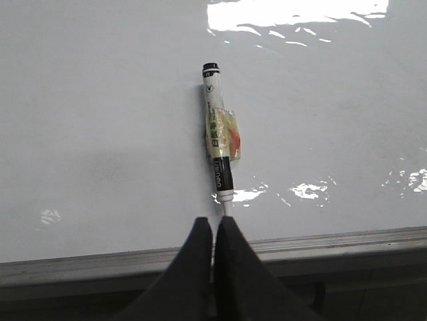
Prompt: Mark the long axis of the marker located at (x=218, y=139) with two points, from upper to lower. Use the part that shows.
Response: (x=210, y=63) and (x=227, y=214)

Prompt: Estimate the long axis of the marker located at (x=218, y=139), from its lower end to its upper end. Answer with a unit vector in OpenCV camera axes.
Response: [-0.11, -0.99, 0.00]

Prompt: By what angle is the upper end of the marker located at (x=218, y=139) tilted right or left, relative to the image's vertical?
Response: 7° left.

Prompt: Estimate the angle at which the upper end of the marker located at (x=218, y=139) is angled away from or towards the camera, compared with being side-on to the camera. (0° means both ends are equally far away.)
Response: 4° away from the camera.

